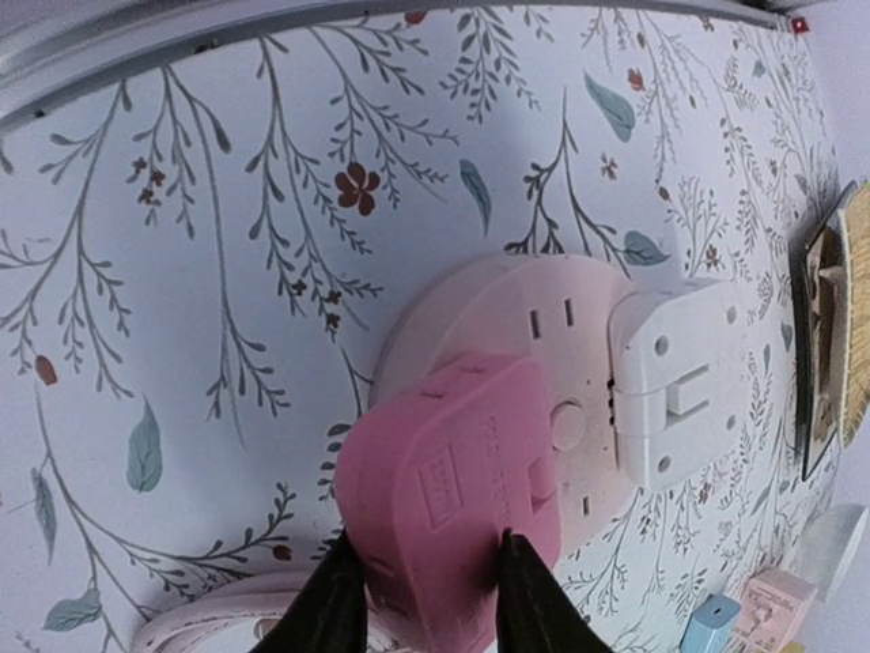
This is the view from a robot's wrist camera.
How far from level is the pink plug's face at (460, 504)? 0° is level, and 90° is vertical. 19 deg.
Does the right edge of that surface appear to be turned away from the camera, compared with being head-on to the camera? Yes.
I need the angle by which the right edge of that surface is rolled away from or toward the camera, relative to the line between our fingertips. 44 deg away from the camera.
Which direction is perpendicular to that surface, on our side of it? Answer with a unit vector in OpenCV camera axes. x=0.69, y=-0.02, z=-0.72
